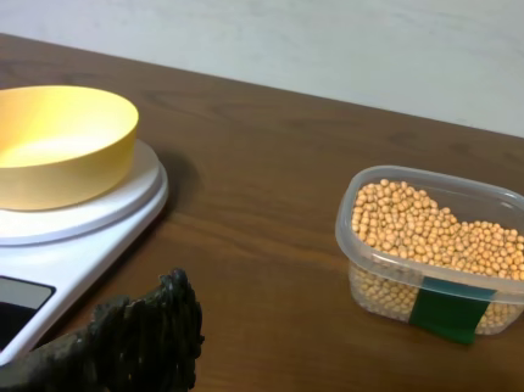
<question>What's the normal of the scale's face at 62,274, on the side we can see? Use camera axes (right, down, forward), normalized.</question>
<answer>(-0.01, -0.76, -0.65)</answer>
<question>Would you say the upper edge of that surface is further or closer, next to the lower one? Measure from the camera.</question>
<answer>further</answer>
